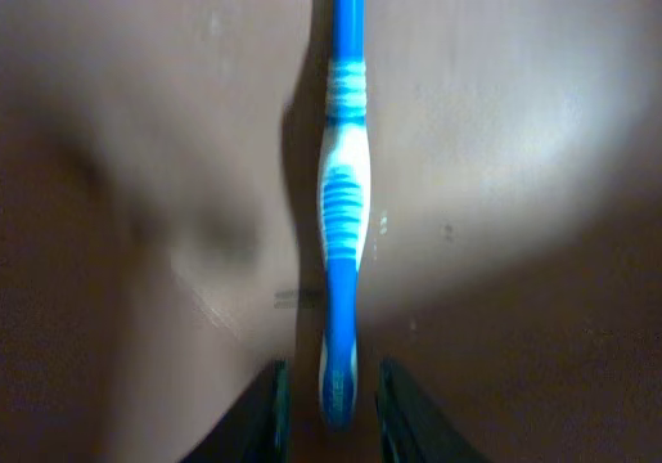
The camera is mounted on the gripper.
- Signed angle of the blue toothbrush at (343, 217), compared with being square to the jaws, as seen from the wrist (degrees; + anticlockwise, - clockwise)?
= 0
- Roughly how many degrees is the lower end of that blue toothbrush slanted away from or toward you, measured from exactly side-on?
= 27° away
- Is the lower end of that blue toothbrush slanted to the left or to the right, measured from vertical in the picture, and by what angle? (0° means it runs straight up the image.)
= 1° left
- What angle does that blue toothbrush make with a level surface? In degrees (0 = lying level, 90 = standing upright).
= 7°
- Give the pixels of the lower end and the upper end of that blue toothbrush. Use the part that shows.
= (338, 427) and (348, 0)
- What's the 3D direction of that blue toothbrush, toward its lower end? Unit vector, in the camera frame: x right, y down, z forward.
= x=-0.01, y=0.92, z=0.39
